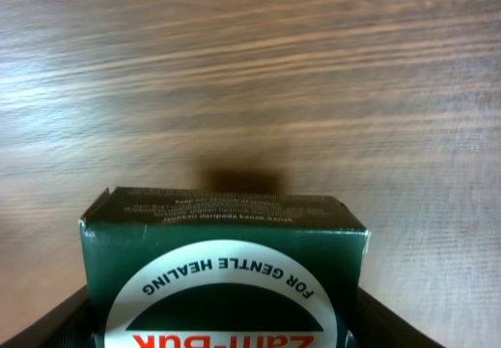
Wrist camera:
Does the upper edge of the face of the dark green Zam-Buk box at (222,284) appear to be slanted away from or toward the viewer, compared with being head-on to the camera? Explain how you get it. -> Normal (right, down, forward): [0.10, 0.26, -0.96]
Result: toward the viewer
